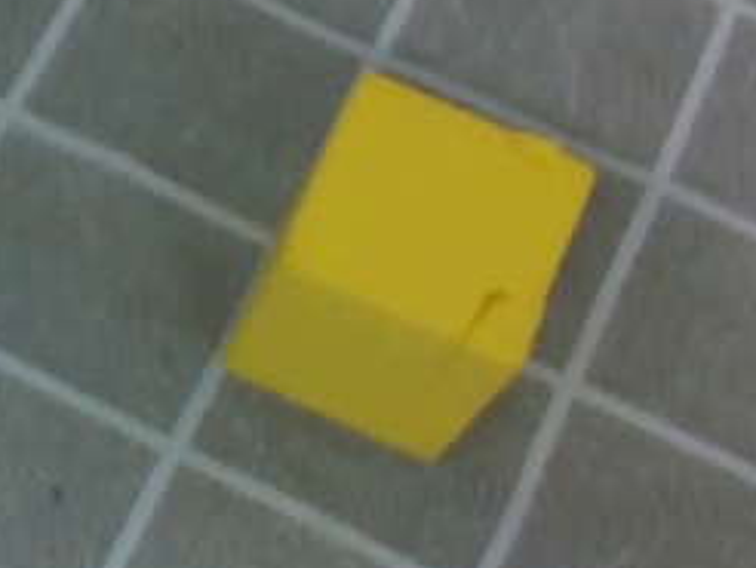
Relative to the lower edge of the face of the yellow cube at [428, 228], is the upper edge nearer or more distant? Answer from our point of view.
More distant.
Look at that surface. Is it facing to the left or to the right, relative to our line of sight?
Right.
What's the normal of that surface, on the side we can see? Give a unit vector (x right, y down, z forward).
[0.29, -0.41, -0.86]
